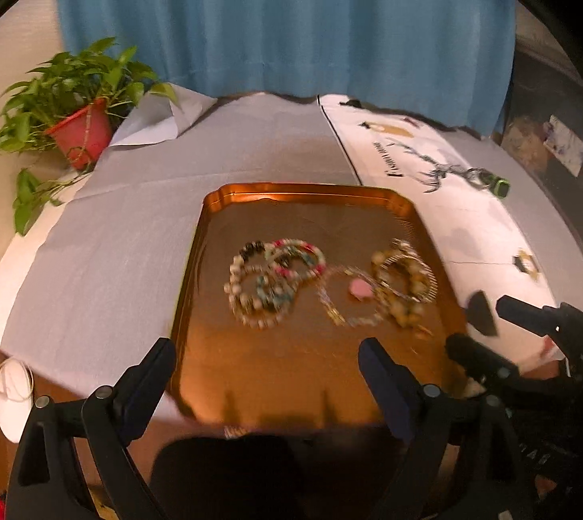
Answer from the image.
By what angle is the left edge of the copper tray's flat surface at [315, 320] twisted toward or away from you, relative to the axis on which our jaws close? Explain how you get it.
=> Normal (right, down, forward): [0.02, -0.61, -0.79]
Line between the fingertips: [0.99, 0.01, 0.11]
Result: 4 degrees away from me
